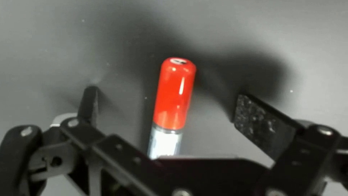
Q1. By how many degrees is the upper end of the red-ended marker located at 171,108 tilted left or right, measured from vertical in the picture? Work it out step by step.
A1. Ends: upper 179,58; lower 161,161
Result: 10° right.

